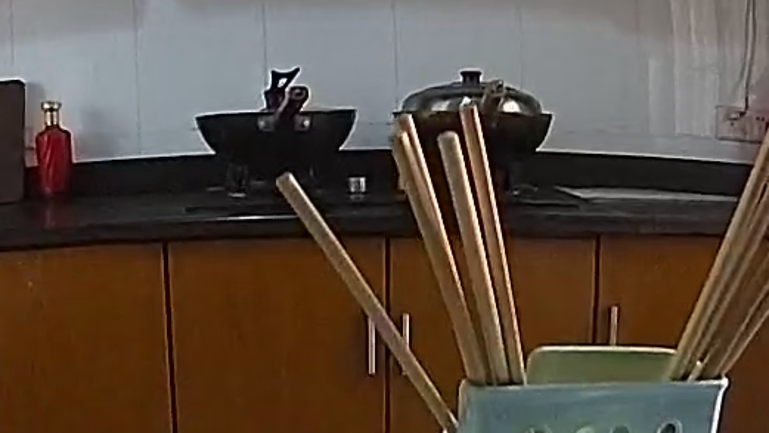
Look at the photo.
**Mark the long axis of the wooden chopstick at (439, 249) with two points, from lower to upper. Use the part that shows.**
(479, 383) and (395, 116)

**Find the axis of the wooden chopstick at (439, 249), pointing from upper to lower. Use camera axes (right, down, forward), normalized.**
[0.29, 0.85, 0.44]

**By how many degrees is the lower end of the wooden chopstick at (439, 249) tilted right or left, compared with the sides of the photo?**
Right by 17°.

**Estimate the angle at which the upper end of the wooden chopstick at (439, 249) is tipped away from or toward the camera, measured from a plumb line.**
Toward by 24°.

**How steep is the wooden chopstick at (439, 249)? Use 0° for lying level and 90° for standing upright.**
61°.

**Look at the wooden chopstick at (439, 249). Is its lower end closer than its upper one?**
No.

